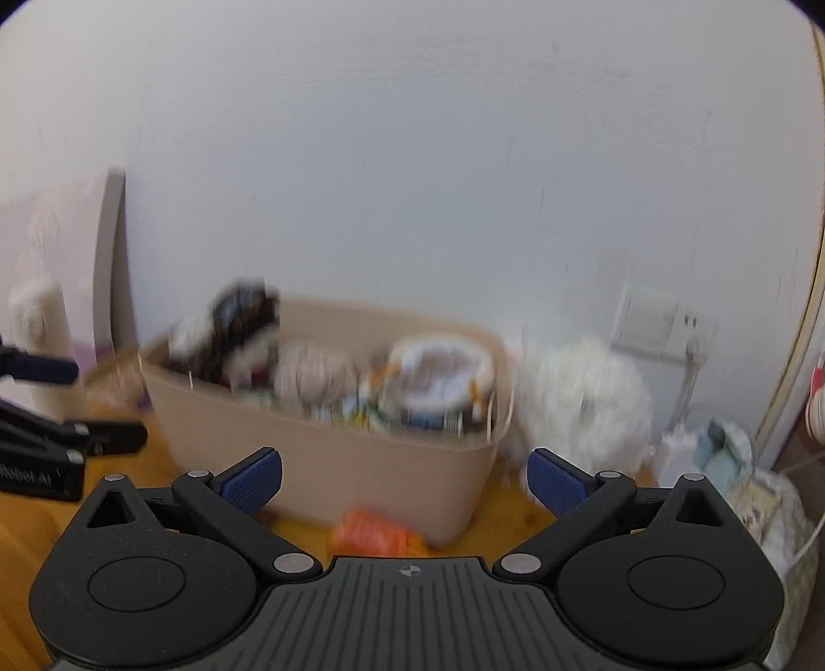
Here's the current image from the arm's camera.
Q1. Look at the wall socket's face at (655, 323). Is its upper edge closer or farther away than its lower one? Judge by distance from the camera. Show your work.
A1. Normal (right, down, forward): [-0.12, 0.34, -0.93]
Result: closer

